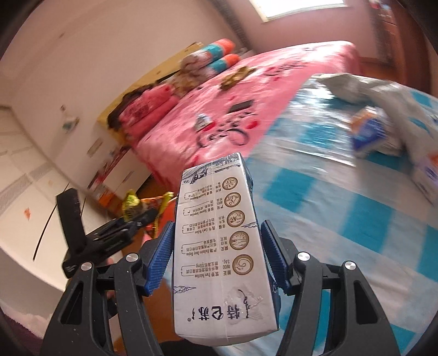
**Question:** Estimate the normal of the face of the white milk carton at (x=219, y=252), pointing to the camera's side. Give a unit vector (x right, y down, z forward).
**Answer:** (-0.34, -0.62, -0.71)

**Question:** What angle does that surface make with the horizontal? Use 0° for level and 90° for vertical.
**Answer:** 10 deg

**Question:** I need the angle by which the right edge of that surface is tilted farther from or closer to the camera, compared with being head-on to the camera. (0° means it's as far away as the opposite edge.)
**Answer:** 20 deg closer

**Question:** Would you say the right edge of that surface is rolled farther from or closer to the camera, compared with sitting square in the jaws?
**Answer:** closer

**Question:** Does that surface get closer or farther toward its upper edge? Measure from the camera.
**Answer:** farther

